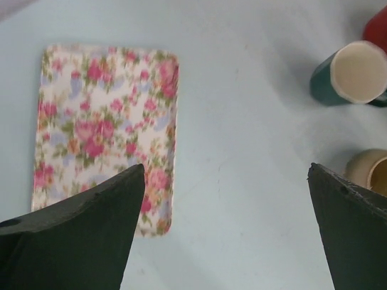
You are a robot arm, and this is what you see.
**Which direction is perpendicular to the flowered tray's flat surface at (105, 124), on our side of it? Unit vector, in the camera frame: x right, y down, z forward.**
(-0.04, 0.00, -1.00)

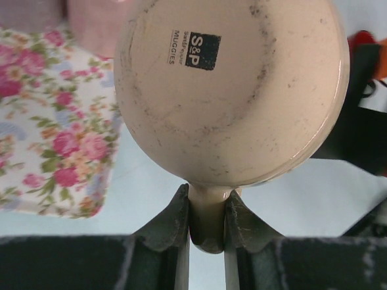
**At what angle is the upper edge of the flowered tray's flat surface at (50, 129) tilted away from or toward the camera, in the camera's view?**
Away from the camera by 6°.

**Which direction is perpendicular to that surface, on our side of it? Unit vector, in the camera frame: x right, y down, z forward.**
(0.40, -0.06, -0.91)

